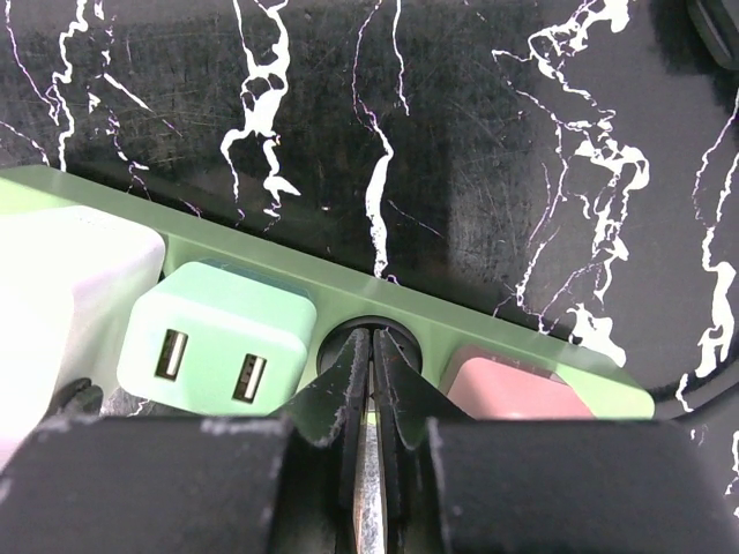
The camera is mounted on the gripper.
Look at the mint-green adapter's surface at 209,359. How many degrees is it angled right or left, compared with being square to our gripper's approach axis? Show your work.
Normal (right, down, forward): x=0.09, y=0.23, z=-0.97
Fingers: x=0.00, y=-0.76, z=0.65
Result: 7° right
